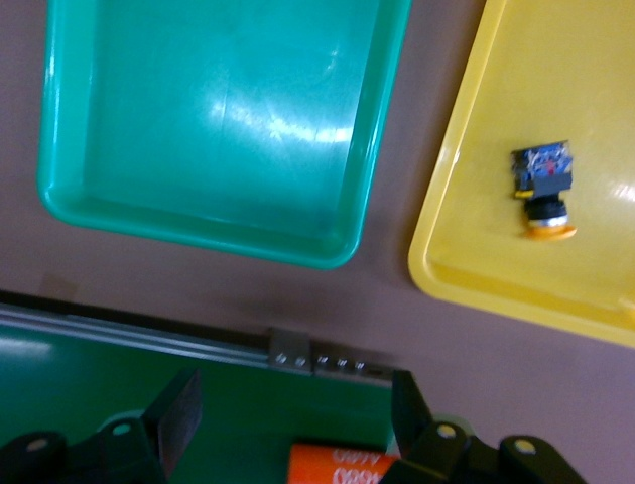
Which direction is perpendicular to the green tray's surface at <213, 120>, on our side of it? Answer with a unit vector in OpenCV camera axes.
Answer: (0.03, 0.19, -0.98)
